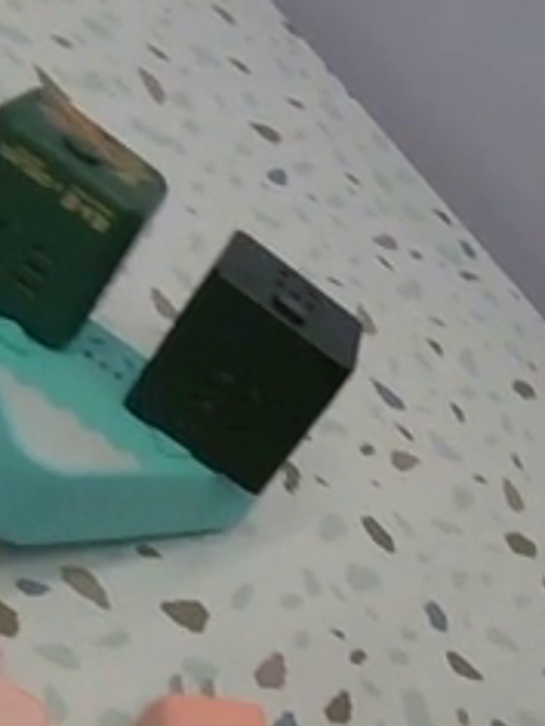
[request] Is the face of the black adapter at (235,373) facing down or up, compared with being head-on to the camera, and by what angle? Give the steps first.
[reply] Normal (right, down, forward): (-0.12, 0.33, -0.94)
Result: down by 20 deg
